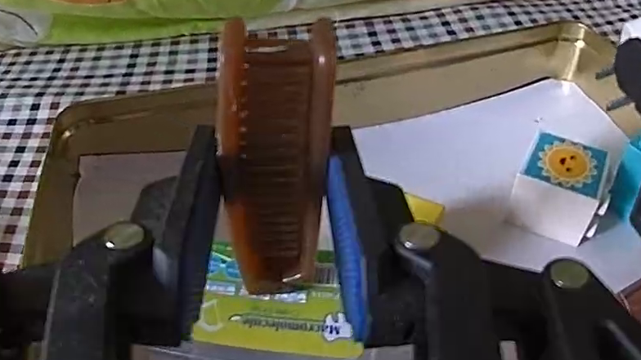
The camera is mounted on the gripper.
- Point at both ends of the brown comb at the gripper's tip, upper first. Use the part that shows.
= 279,17 and 271,293
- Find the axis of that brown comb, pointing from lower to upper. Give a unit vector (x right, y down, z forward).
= x=0.06, y=-0.80, z=-0.60
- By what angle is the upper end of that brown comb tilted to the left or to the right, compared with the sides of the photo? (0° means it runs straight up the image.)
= 2 degrees right
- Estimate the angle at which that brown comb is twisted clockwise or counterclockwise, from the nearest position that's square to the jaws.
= 0 degrees
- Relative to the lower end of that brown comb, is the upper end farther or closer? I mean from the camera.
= closer
